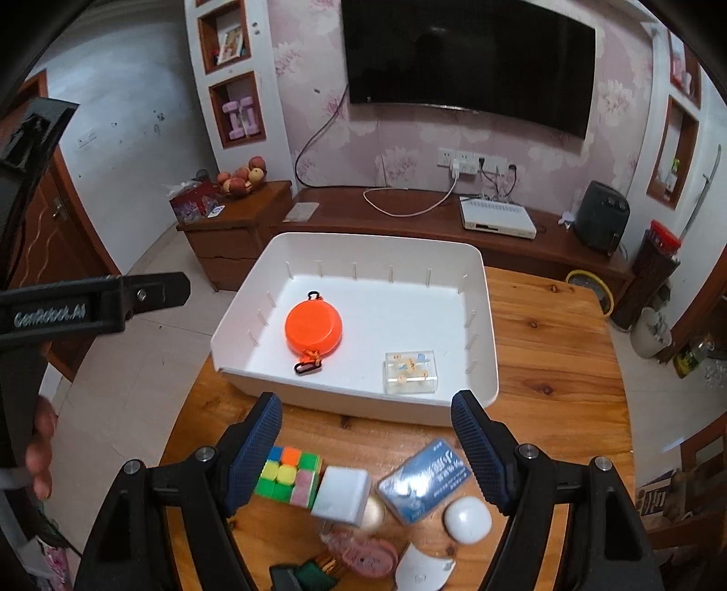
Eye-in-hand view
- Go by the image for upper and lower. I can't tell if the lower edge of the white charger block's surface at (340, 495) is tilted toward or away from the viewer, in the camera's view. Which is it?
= Toward.
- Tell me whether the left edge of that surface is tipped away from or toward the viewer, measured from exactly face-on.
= Away.
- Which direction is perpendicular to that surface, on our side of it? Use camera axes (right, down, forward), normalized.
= x=-0.26, y=-0.85, z=-0.46
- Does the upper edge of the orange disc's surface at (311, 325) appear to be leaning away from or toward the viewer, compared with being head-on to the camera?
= Away.
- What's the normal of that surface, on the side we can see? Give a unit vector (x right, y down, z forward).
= x=-0.05, y=-0.50, z=-0.86
